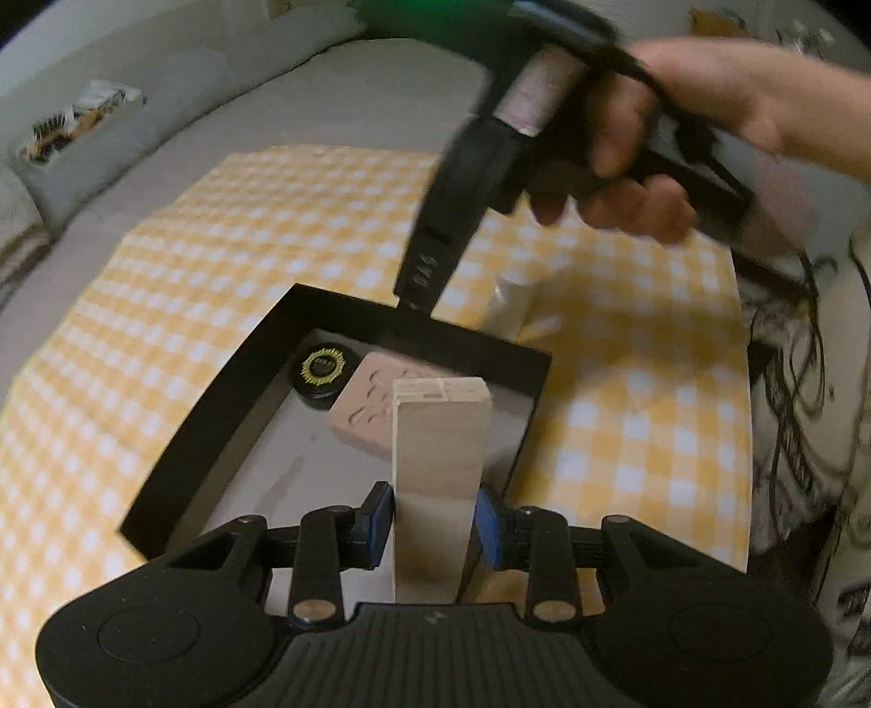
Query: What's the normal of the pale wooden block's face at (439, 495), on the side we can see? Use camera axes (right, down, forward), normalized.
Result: [0.03, 0.31, -0.95]
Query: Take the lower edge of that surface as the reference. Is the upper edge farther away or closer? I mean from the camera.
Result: Closer.
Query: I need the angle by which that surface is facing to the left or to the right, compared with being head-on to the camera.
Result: Right by 3°.
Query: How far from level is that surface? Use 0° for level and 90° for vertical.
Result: 55°.
